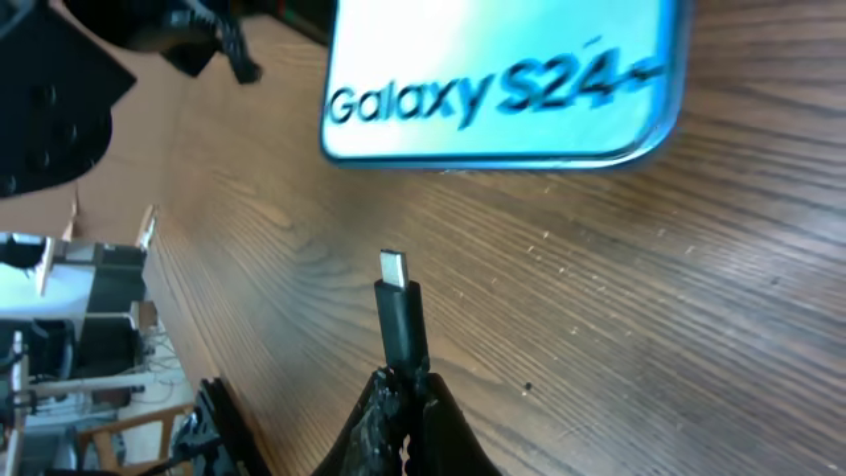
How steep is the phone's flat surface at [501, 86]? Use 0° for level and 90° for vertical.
11 degrees
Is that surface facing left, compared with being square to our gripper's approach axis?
yep
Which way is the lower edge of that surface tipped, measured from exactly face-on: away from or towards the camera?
towards the camera
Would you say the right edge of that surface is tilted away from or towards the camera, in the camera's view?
towards the camera
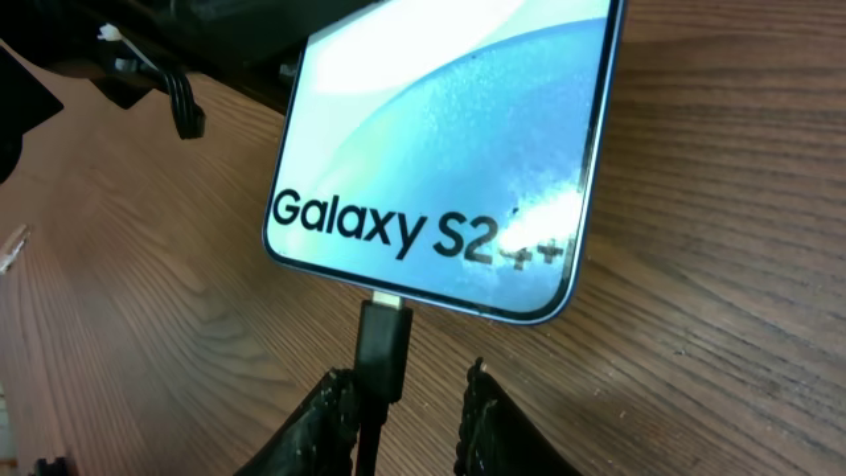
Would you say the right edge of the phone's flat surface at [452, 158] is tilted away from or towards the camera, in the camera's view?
towards the camera
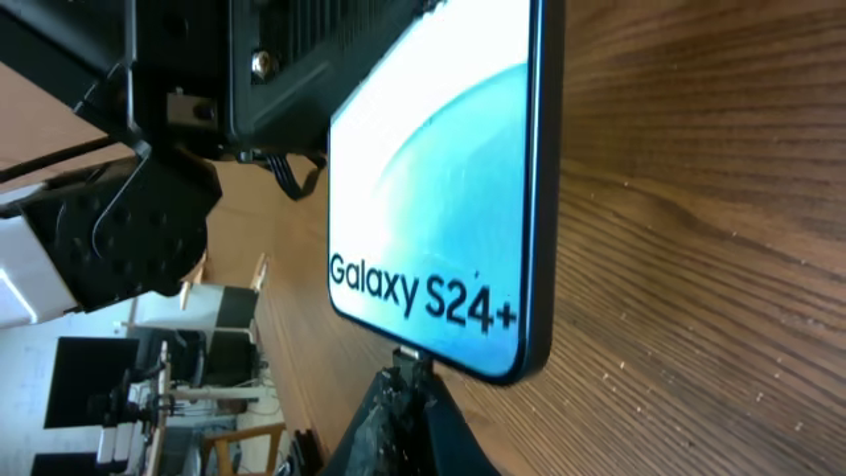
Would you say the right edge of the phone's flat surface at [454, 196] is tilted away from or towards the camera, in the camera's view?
towards the camera
